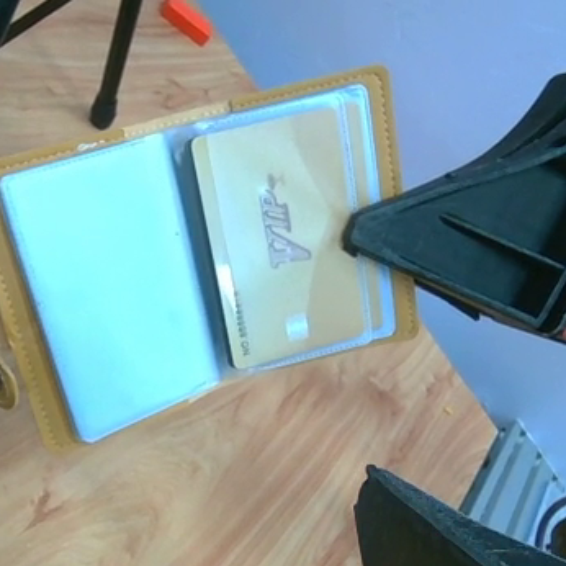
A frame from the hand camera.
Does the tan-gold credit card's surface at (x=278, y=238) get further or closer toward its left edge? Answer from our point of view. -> Closer.
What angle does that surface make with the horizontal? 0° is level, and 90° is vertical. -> 51 deg.
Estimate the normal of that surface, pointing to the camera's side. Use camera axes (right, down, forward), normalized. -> x=0.36, y=0.13, z=-0.92
